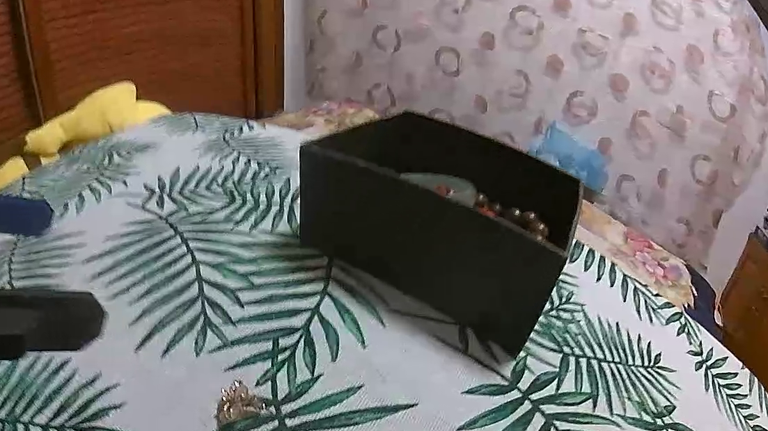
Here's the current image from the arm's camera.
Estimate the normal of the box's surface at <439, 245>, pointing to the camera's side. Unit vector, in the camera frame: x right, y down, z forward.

[-0.47, 0.36, -0.81]

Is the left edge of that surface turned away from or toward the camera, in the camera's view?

Away from the camera.

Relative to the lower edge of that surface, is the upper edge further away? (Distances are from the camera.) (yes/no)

No.

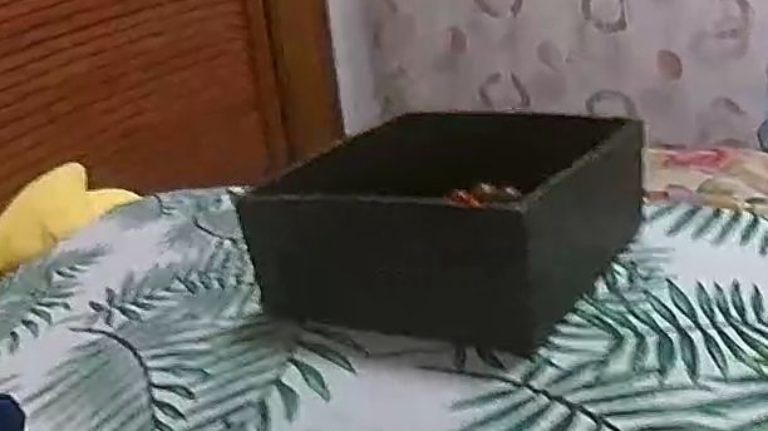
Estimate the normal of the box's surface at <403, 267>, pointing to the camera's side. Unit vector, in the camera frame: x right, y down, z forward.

[-0.54, 0.38, -0.75]

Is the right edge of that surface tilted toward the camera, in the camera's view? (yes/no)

Yes.

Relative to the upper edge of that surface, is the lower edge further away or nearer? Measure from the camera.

Further away.

